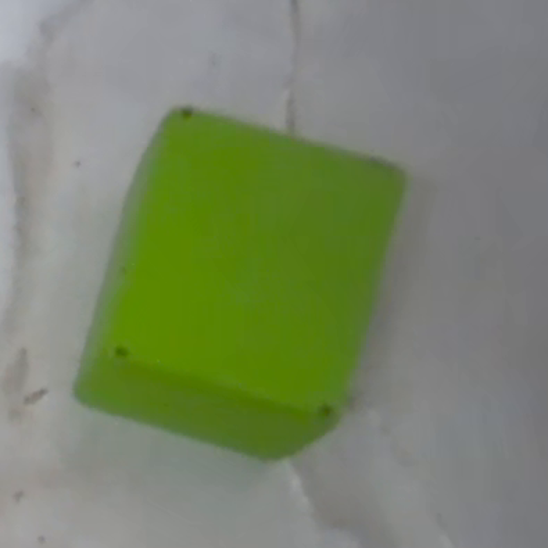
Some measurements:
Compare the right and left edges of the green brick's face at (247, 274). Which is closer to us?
The left edge

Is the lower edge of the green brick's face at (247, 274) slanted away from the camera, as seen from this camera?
No

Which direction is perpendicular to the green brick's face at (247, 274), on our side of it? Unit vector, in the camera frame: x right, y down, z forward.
[0.36, -0.40, -0.85]

